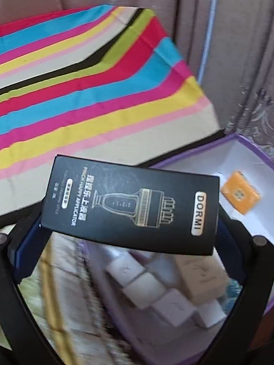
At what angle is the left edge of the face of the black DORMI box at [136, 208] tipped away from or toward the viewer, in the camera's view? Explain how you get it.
Normal (right, down, forward): [-0.04, -0.21, -0.98]
Result: away by 2 degrees
